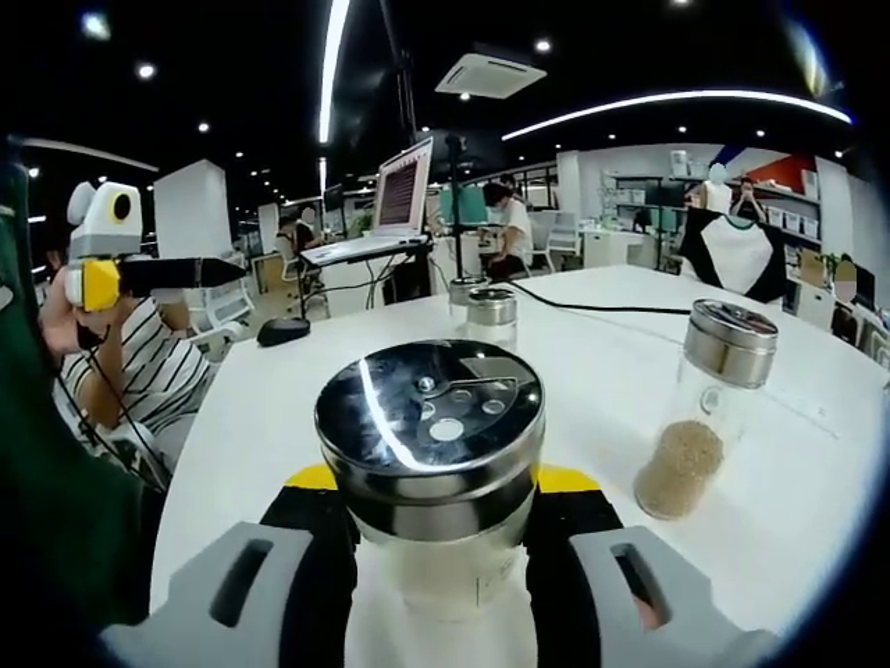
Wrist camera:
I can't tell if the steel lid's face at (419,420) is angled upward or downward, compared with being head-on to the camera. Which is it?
up

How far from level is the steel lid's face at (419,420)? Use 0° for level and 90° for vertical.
12°

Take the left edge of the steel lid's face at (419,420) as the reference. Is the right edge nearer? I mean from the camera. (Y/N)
Y

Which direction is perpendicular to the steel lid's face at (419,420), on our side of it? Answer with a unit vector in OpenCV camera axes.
[-0.11, -0.83, -0.55]

